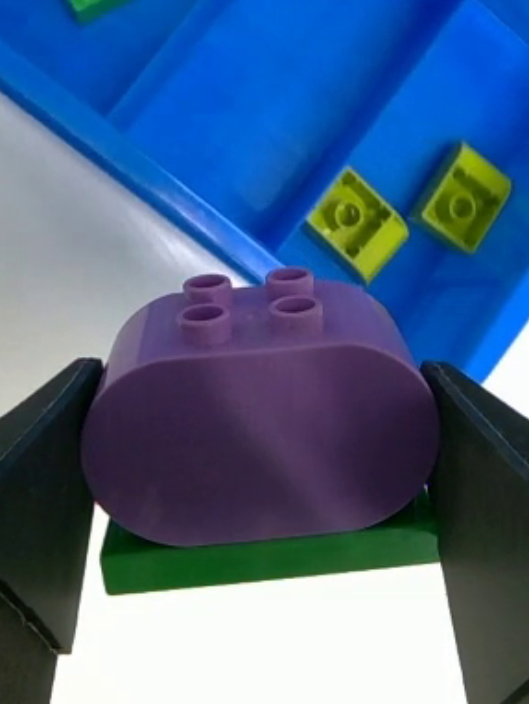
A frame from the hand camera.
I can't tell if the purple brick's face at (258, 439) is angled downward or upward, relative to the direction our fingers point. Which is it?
up
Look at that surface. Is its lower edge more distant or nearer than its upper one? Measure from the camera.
more distant
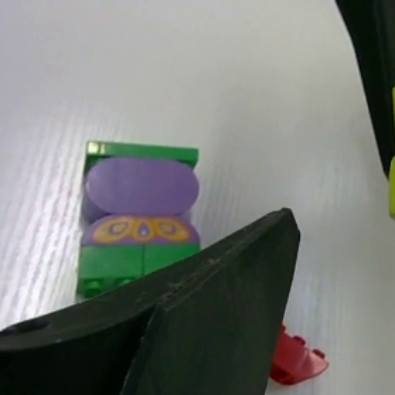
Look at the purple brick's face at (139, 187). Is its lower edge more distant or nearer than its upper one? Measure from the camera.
nearer
